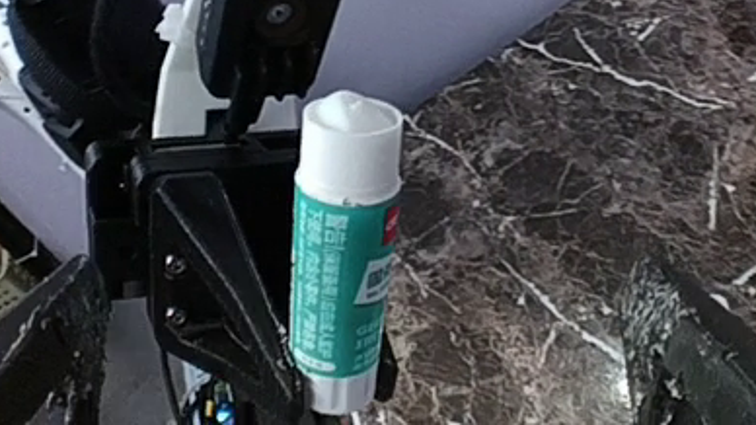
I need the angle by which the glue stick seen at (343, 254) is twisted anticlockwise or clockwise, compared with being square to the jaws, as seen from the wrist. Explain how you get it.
Ends: upper (358, 93); lower (327, 414)
Axis, lower to upper (right, down, forward): x=0.10, y=-0.87, z=-0.49
Fingers: x=-0.02, y=-0.73, z=0.68
Result: clockwise by 6°

